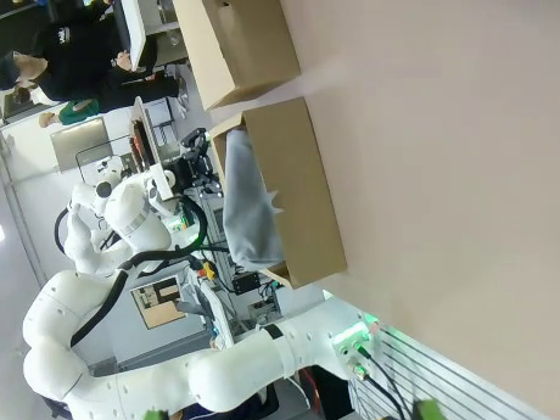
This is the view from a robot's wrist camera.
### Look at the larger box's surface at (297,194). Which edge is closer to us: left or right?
left

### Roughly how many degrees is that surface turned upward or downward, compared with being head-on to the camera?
1 deg down

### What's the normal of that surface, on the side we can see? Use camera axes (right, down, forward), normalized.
[0.35, 0.05, -0.94]

